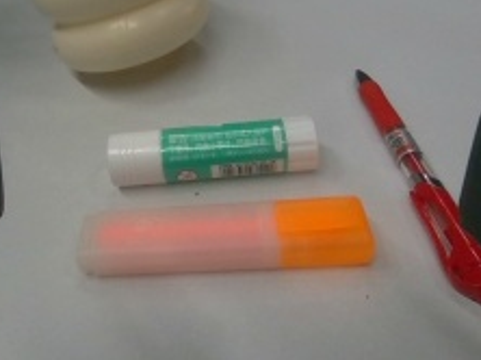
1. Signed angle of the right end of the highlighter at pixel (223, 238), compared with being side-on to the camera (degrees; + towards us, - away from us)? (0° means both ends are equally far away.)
3
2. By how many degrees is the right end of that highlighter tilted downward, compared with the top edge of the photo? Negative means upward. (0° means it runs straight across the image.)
-4
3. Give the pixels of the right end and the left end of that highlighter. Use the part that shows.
(372, 228) and (79, 248)
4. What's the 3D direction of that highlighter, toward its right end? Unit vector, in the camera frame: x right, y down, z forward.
(1.00, -0.09, 0.01)
